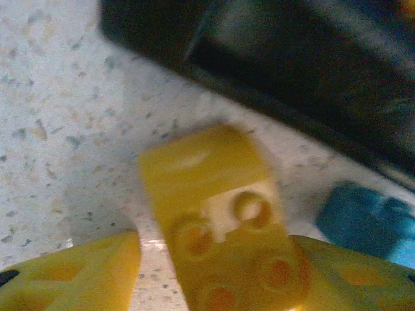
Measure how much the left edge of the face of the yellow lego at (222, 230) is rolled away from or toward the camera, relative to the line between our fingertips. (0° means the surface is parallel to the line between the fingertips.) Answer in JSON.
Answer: {"direction": "toward", "degrees": 6}
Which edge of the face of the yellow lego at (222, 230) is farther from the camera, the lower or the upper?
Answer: Lower
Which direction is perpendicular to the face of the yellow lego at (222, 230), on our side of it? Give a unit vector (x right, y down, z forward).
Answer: x=0.09, y=0.09, z=-0.99
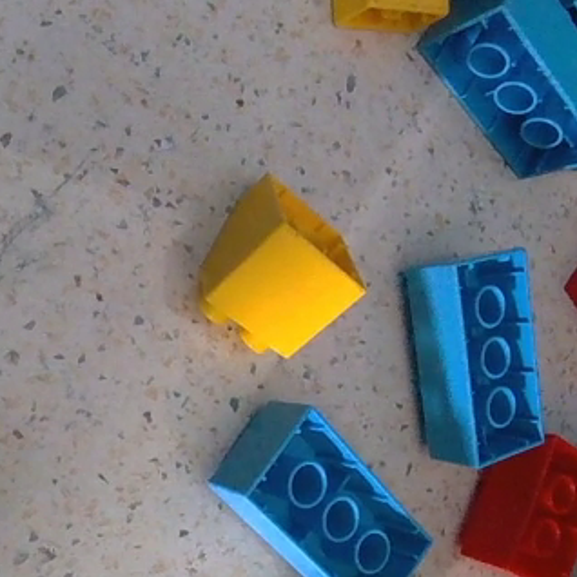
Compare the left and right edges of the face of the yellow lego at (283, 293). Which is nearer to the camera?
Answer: Left
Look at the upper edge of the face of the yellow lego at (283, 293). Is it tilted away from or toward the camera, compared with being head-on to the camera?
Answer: Toward
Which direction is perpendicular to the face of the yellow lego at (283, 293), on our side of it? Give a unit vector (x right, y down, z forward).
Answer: x=0.13, y=0.50, z=-0.85
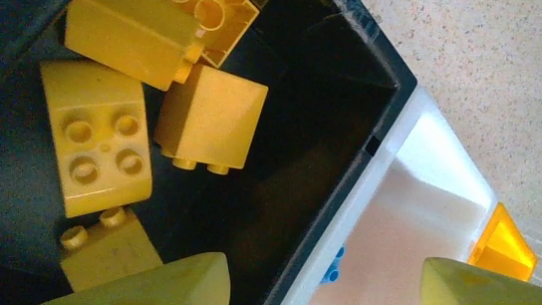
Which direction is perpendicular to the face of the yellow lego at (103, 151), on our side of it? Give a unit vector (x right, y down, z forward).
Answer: x=0.47, y=0.25, z=-0.85
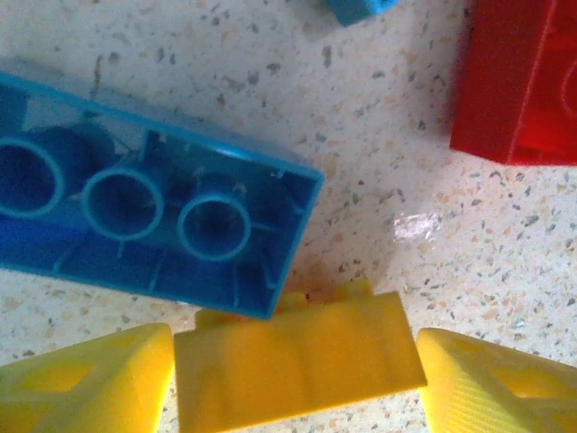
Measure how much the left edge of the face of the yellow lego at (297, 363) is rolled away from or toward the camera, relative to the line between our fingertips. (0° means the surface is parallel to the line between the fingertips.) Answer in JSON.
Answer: {"direction": "toward", "degrees": 2}
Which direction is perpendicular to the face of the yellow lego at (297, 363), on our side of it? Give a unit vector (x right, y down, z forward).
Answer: x=0.02, y=-0.41, z=-0.91
